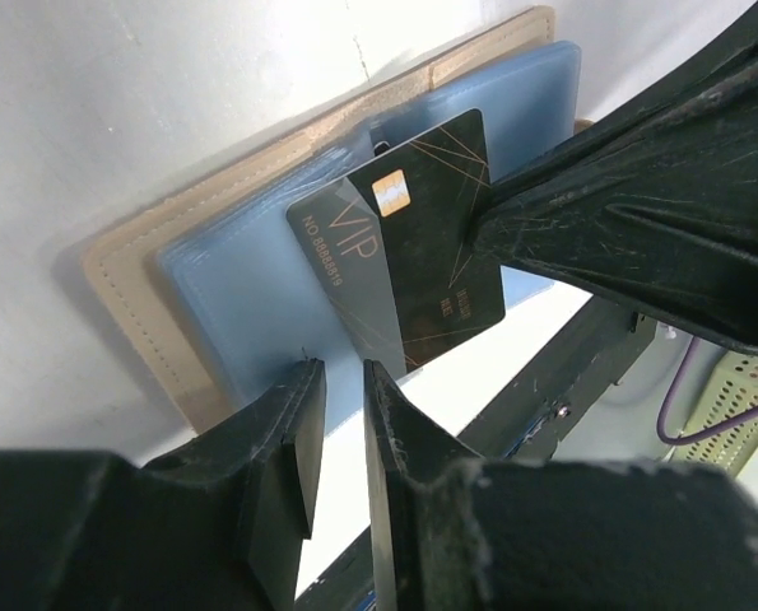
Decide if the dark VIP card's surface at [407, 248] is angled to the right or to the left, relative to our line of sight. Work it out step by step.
Normal (right, down, forward): [0.44, 0.52, -0.73]
Result: right
